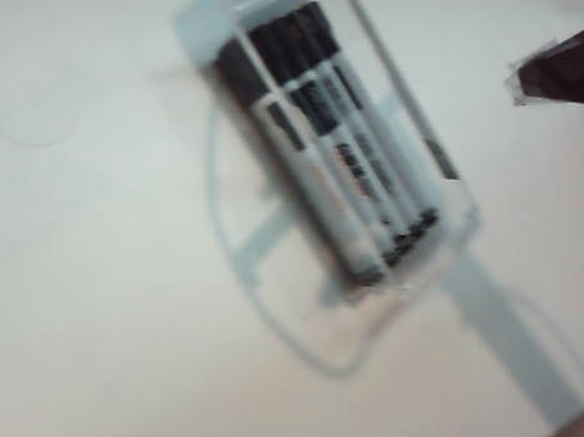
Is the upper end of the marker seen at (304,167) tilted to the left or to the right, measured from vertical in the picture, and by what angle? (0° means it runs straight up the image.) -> left by 33 deg
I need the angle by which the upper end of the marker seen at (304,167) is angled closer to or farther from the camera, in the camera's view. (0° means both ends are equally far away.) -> closer by 2 deg
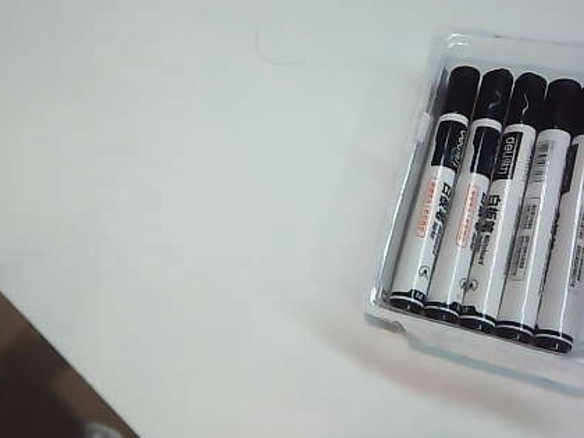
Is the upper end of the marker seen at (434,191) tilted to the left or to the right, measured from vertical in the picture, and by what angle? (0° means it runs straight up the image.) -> right by 15 deg
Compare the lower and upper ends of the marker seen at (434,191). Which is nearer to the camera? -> lower
